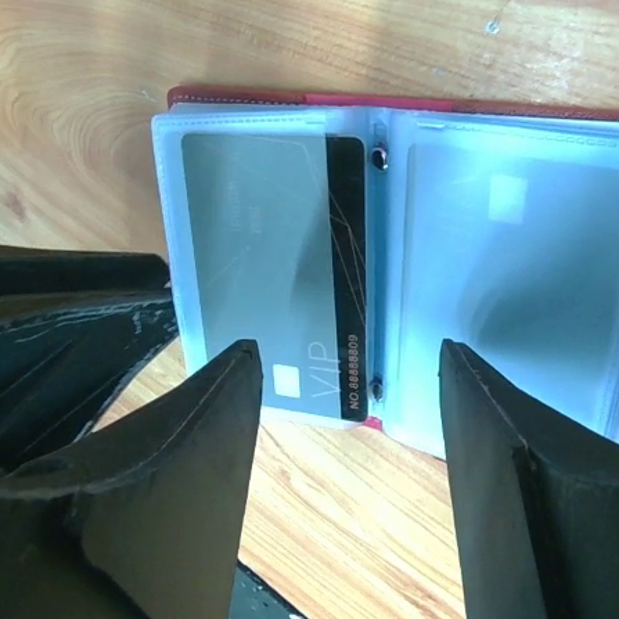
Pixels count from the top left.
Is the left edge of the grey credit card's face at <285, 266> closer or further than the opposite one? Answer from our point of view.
further
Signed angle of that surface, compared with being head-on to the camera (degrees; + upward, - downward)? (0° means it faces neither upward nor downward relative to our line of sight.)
-22
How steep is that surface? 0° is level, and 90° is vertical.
11°
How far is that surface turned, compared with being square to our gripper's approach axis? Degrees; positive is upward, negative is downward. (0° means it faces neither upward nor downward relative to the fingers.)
28
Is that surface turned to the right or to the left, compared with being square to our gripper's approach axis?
left
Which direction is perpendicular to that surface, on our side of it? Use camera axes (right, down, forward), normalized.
(-0.46, 0.38, -0.80)
